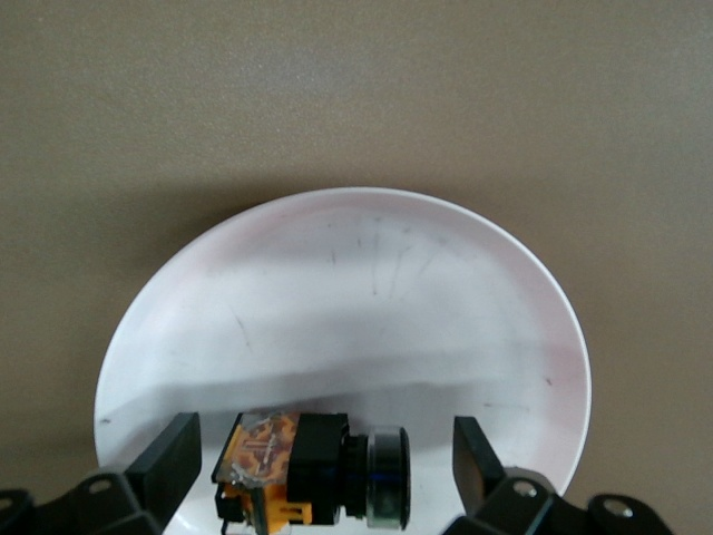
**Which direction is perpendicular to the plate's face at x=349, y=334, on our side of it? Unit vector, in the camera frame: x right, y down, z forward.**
x=0.10, y=0.29, z=-0.95

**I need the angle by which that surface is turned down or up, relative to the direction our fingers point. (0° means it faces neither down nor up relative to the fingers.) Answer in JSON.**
{"direction": "down", "degrees": 10}

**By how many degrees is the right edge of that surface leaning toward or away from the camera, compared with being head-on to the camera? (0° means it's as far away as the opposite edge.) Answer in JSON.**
{"direction": "away", "degrees": 5}

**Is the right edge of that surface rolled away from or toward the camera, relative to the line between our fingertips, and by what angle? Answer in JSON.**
{"direction": "away", "degrees": 5}

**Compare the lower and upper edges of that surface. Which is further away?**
Lower

